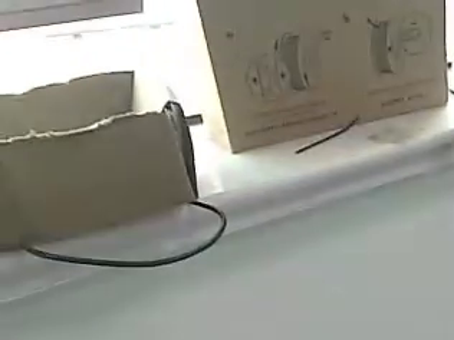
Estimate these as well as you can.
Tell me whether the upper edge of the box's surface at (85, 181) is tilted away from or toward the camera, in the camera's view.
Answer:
Toward the camera
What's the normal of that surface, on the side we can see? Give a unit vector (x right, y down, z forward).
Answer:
(0.18, 0.39, -0.90)
